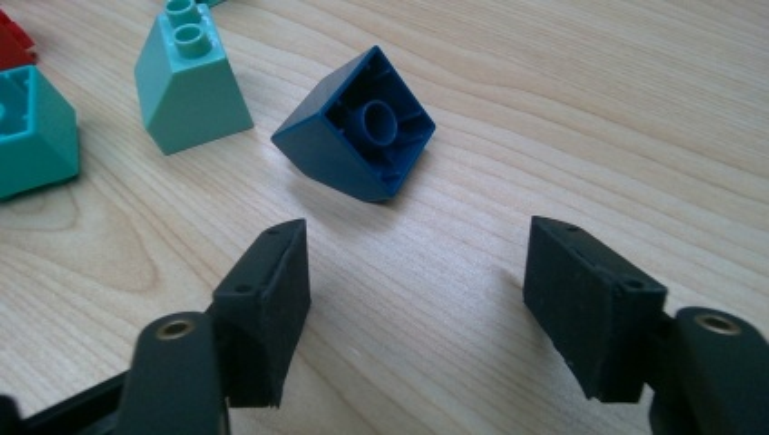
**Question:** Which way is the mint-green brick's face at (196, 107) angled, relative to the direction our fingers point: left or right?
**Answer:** Right

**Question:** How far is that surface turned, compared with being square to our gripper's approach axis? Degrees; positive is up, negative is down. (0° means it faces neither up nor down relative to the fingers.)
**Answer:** -36

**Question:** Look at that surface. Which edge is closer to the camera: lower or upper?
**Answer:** Upper

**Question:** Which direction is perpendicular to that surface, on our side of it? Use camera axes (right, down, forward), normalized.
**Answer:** (0.41, 0.74, -0.53)

